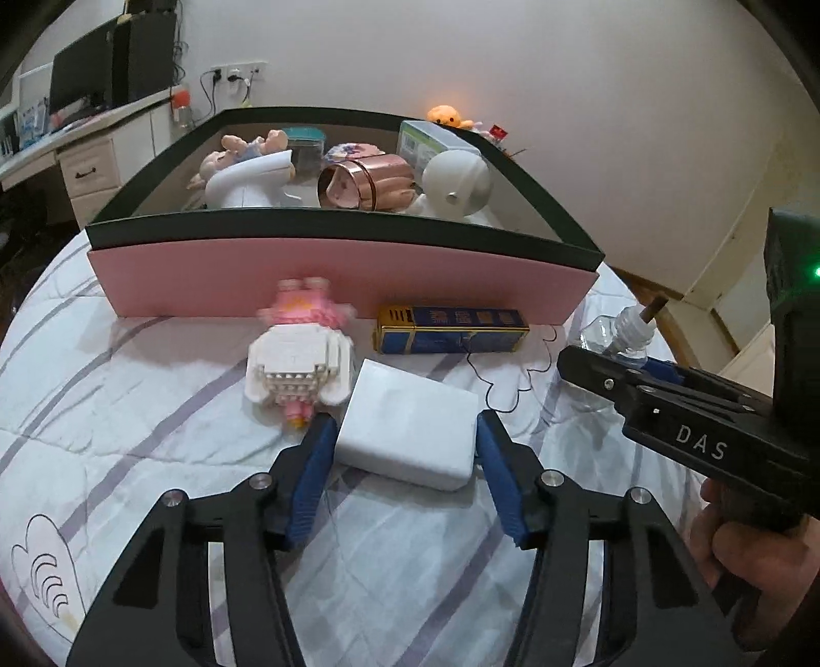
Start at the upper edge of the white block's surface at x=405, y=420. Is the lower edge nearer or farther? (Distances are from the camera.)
Nearer.

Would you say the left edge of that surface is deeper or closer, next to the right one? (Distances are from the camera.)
Closer.

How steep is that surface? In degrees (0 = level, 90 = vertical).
2°.

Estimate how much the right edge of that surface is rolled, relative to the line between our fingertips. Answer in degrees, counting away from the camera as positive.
11

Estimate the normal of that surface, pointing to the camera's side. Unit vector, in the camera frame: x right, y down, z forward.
[0.22, -0.60, -0.77]

